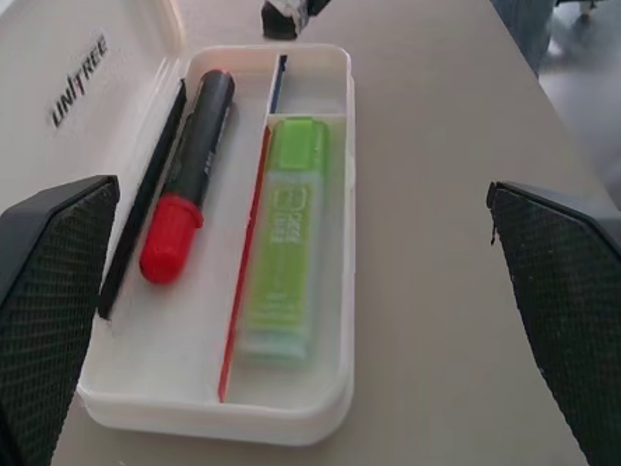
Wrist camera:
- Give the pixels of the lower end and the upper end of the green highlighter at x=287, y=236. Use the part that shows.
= x=272, y=361 and x=302, y=117
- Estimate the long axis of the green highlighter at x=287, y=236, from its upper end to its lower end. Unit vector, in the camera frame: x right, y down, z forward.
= (-0.07, 0.76, -0.64)
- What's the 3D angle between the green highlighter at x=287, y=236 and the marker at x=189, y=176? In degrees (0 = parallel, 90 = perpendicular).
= 1°
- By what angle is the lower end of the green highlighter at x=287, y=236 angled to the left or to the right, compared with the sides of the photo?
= 7° left
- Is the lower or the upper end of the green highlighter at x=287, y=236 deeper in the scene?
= upper
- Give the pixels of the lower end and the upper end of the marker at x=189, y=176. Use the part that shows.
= x=156, y=283 and x=221, y=70
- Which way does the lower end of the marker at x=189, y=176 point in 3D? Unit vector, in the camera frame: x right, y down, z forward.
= (-0.06, 0.77, -0.64)
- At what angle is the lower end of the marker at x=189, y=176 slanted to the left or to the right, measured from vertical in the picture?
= 17° left
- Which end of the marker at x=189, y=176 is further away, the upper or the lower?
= upper
